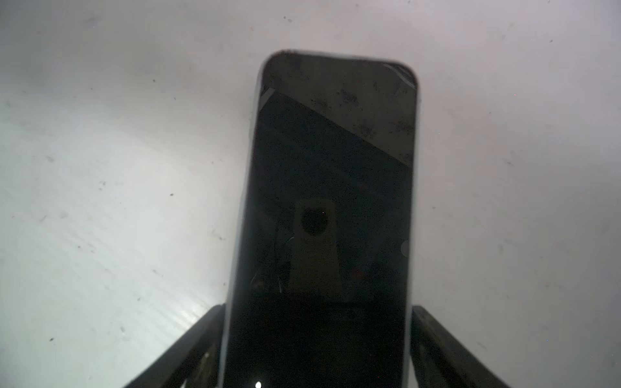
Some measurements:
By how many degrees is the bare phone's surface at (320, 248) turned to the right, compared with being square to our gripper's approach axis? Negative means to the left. 0
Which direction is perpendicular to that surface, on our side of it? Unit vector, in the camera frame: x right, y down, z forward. (0.00, -0.09, -1.00)
